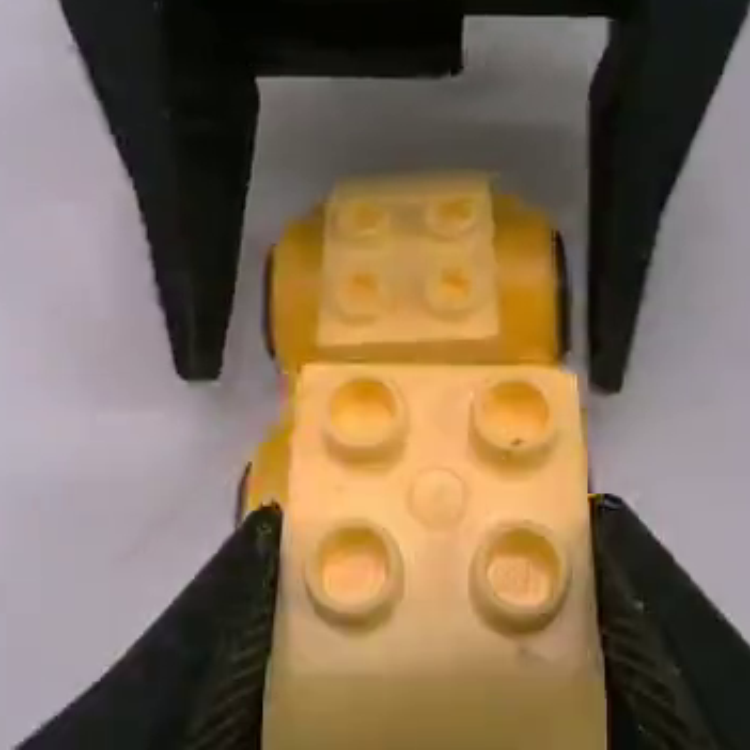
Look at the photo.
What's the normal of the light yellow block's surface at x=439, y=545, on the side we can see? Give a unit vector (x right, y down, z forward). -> (-0.04, -0.43, -0.90)
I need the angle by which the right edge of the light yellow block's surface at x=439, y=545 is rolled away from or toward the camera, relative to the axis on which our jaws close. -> 2° away from the camera
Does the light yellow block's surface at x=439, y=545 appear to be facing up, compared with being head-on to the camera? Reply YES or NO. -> YES
